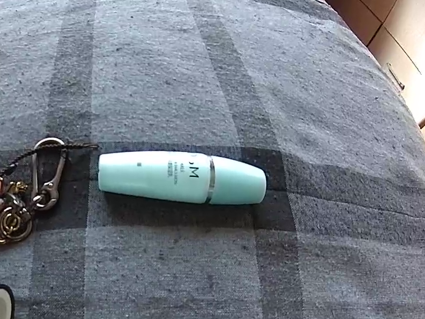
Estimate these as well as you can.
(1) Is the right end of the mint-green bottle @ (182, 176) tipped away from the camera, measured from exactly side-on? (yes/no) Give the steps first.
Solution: Ends: right (266, 188); left (98, 171)
Axis, left to right (right, down, forward): x=0.96, y=0.10, z=0.25
Result: Yes
